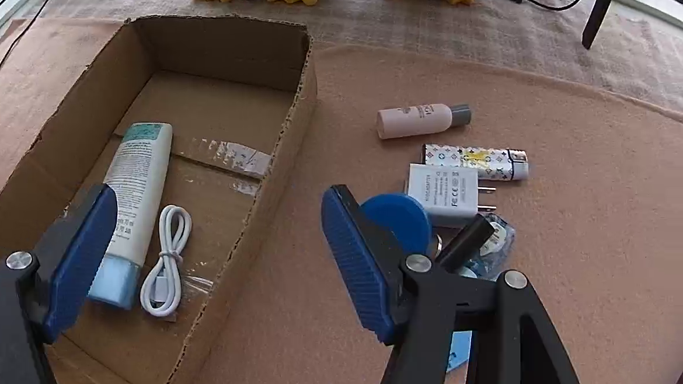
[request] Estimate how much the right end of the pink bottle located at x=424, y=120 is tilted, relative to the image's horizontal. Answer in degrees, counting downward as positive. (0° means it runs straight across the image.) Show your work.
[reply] Ends: right x=471, y=113; left x=376, y=126
Result: -7
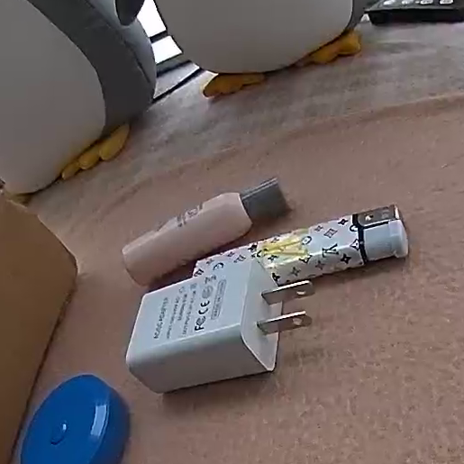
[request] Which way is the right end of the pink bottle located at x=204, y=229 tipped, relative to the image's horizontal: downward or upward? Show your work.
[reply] Ends: right x=282, y=191; left x=127, y=271
Result: up
